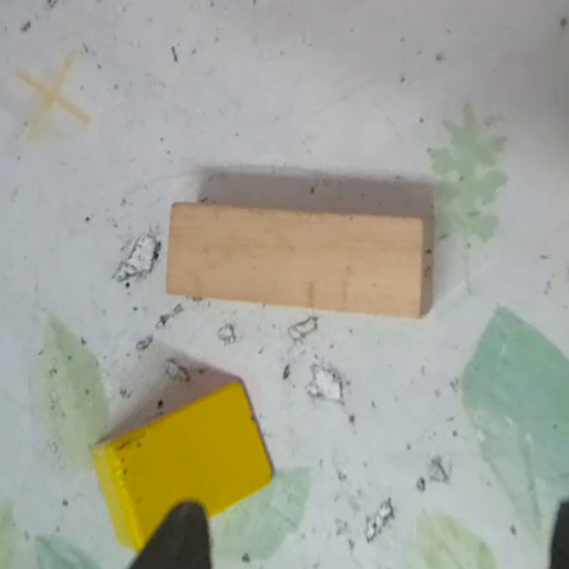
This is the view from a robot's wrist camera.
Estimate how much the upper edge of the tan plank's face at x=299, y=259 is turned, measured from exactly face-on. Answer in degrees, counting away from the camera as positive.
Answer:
-5
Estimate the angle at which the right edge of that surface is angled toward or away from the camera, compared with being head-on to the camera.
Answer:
22° toward
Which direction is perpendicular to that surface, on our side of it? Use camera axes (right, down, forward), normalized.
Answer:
x=-0.39, y=0.11, z=-0.92
